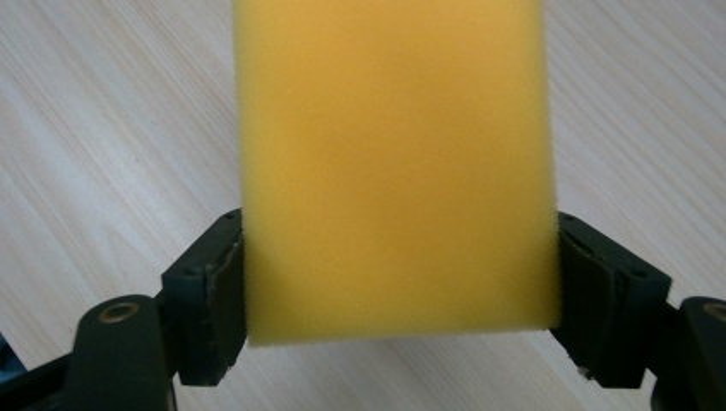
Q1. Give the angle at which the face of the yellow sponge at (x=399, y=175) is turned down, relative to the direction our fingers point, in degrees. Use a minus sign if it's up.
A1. -18

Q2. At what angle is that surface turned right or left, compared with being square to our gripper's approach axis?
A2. Left by 1°

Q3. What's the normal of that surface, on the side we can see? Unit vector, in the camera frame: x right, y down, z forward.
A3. (-0.01, -0.01, -1.00)

